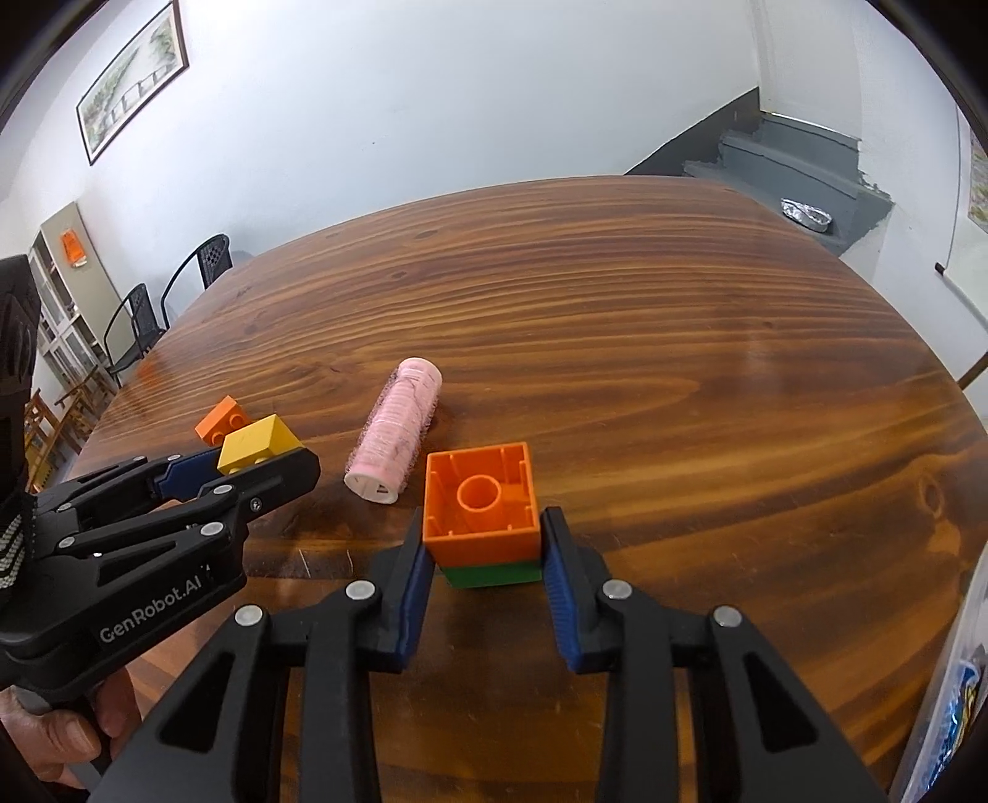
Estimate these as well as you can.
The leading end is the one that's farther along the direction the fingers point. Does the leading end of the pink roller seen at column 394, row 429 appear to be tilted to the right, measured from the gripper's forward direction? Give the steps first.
Ends: upper column 425, row 359; lower column 366, row 499
Axis, lower to upper (right, down, forward): (0.19, -0.74, 0.65)
Fingers: (-0.02, -0.20, 0.98)
Result: Yes.
